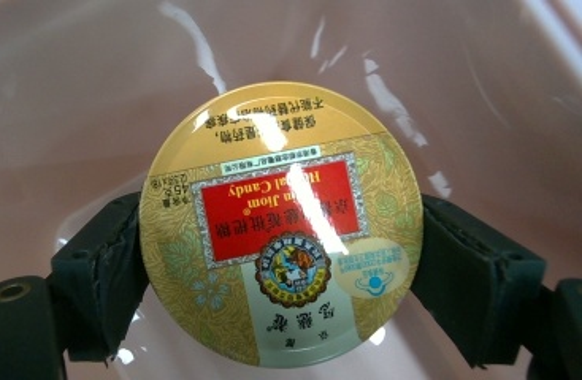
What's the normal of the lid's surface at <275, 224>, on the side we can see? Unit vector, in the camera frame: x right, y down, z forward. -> (0.18, -0.03, -0.98)
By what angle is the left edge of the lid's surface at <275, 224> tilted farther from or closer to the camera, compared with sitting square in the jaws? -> Closer by 2 degrees
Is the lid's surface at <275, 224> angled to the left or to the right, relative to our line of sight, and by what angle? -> Right by 8 degrees
